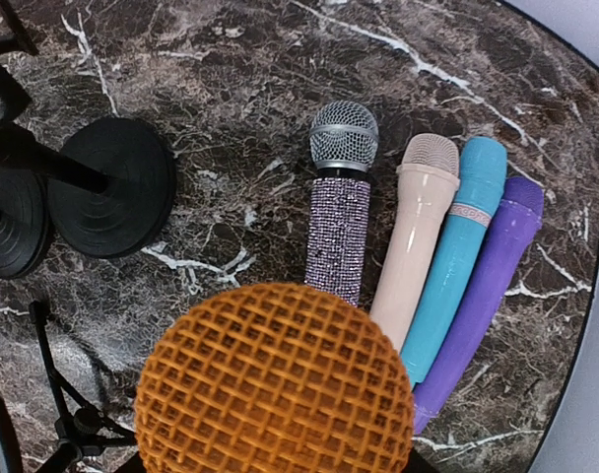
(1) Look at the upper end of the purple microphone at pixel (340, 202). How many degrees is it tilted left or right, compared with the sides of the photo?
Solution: right by 4 degrees
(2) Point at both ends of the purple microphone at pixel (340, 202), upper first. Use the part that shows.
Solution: (345, 101) and (331, 303)
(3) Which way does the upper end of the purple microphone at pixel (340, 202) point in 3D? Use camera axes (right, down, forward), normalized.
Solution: (0.07, -1.00, -0.06)
